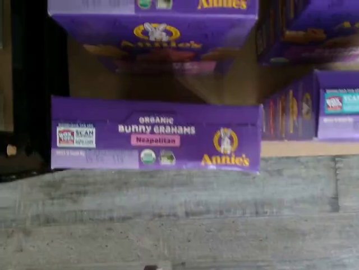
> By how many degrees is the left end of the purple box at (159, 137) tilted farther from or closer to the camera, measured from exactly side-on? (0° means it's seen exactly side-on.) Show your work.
Ends: left (51, 135); right (261, 140)
Axis, right to left (right, down, forward): [-1.00, -0.02, 0.03]
Result: 6° farther
